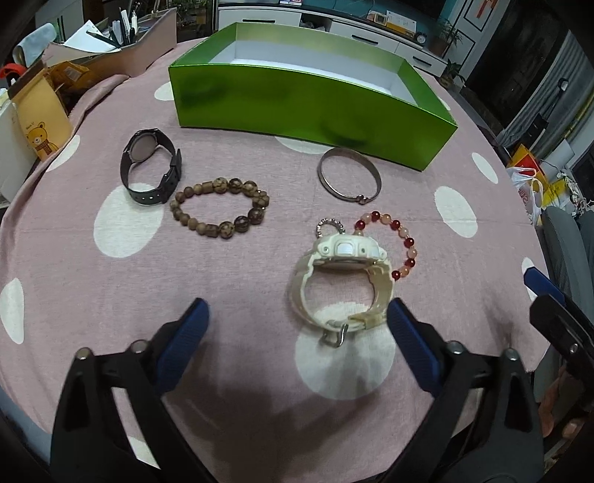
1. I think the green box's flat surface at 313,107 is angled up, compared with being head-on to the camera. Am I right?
Nope.
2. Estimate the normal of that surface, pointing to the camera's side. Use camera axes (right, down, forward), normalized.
(-0.08, 0.91, -0.41)
